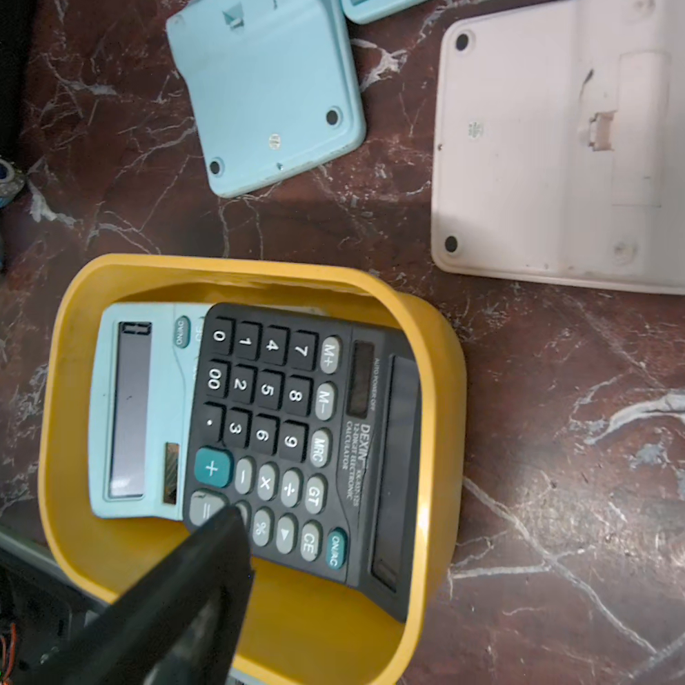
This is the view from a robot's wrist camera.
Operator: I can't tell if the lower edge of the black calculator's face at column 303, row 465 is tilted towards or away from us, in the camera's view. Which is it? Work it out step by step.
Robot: Normal (right, down, forward): [-0.50, 0.09, -0.86]
Result: Away
